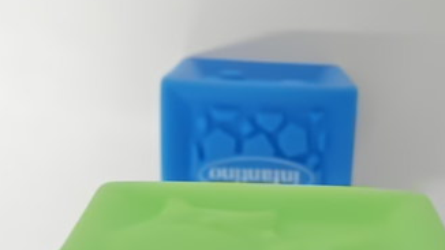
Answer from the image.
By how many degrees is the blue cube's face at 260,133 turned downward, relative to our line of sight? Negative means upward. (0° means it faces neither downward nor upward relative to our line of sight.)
15

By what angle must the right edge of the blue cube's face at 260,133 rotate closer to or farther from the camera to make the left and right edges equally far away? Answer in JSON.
{"turn": "farther", "degrees": 2}

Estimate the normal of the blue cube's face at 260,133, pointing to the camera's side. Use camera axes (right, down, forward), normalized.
x=-0.09, y=0.25, z=-0.96

